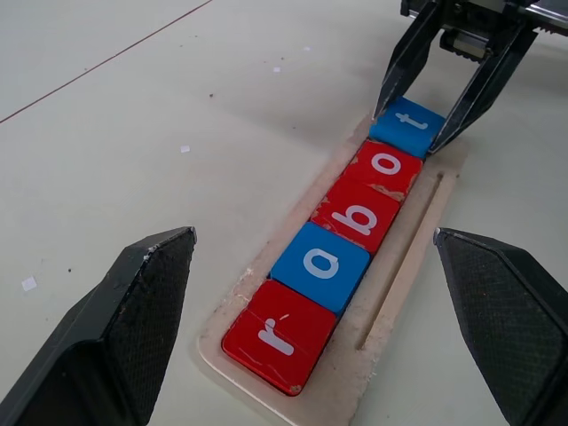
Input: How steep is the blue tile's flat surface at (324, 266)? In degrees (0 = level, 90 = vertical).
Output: 3 degrees
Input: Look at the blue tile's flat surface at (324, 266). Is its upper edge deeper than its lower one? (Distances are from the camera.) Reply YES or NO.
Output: YES
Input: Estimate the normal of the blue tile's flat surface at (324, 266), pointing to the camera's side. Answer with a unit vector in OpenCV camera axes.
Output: x=0.03, y=-0.60, z=-0.80
